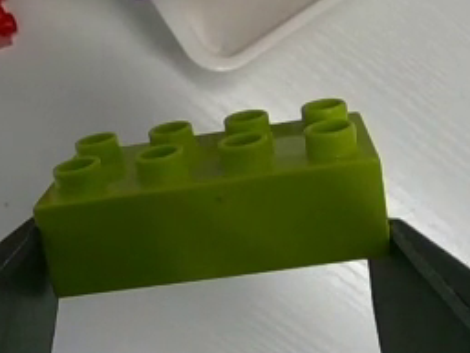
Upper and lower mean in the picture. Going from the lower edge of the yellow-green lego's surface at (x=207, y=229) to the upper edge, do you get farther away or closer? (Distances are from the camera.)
Closer

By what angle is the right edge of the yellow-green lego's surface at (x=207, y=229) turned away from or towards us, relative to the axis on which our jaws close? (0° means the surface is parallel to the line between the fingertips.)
Towards us by 2 deg

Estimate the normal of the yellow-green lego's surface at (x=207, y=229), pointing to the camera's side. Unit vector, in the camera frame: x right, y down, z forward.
x=-0.02, y=0.35, z=-0.94

